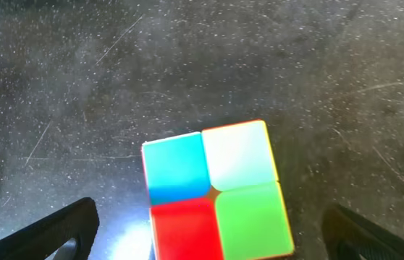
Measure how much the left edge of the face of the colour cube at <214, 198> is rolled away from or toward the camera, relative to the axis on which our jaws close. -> 4° away from the camera.
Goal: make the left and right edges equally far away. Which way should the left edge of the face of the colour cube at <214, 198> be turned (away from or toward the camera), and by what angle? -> Turn it 3° toward the camera.
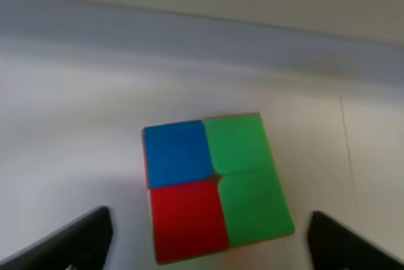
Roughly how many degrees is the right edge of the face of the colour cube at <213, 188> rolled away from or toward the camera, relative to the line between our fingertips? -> 6° away from the camera.
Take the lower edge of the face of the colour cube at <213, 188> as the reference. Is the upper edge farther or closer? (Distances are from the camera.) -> Farther.
